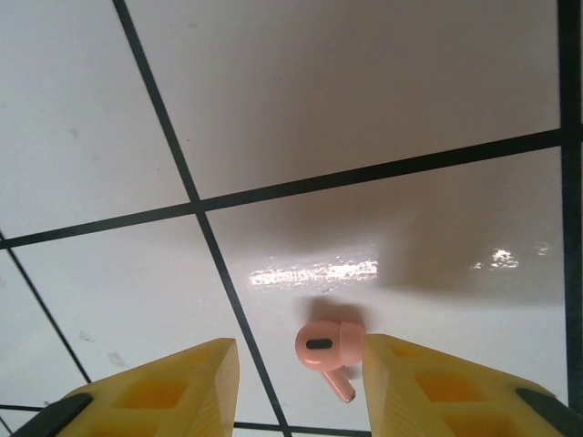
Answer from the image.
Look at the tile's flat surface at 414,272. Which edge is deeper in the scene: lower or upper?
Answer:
The lower edge
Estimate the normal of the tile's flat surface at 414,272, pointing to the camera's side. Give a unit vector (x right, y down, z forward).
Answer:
(-0.28, 0.39, -0.87)
